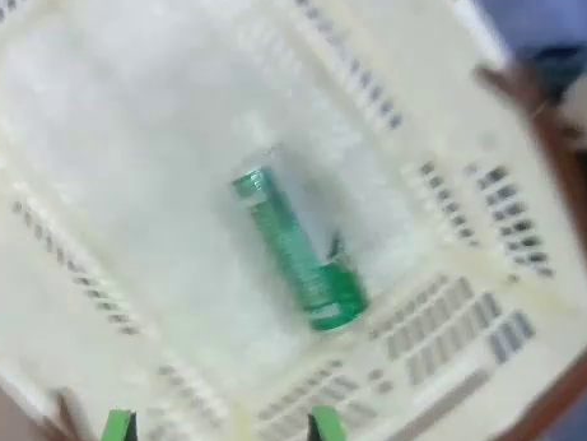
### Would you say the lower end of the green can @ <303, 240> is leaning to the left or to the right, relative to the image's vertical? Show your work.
Ends: lower <344, 325>; upper <258, 157>
Result: Right.

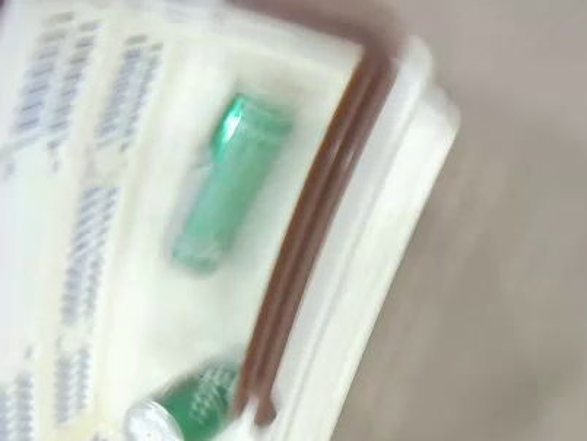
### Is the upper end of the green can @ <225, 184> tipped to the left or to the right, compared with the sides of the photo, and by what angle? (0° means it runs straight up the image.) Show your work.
Ends: upper <264, 99>; lower <191, 271>
Result: Right by 23 degrees.

